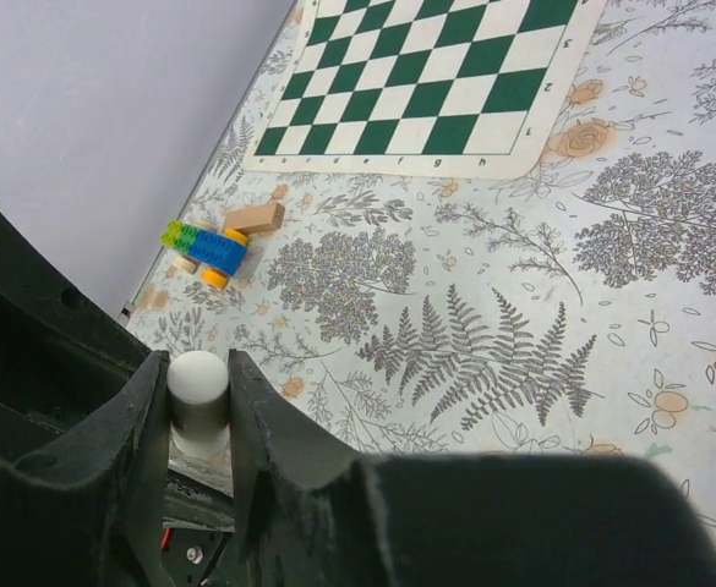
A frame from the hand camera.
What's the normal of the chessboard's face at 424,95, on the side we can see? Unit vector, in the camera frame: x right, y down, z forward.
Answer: x=-0.51, y=-0.38, z=-0.77
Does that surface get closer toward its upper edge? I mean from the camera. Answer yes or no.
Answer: no
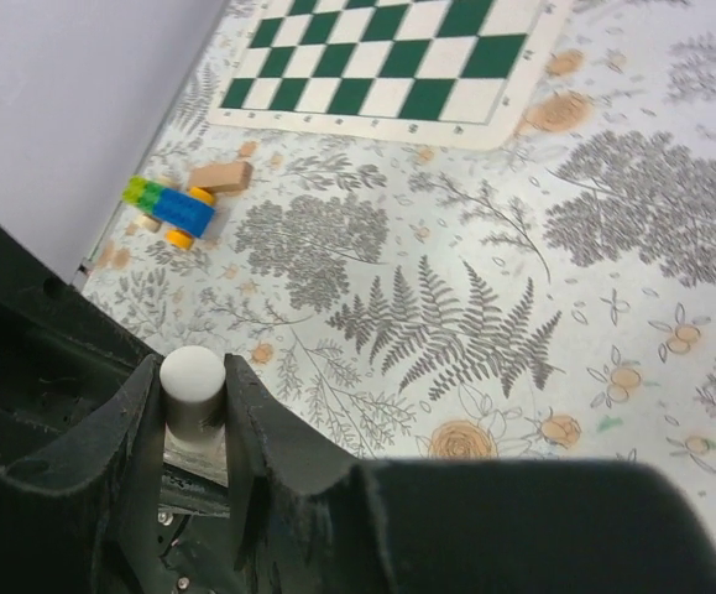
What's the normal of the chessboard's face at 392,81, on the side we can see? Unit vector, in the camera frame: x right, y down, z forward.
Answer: x=-0.42, y=-0.31, z=-0.86
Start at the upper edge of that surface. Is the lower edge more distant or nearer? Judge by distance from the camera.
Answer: nearer
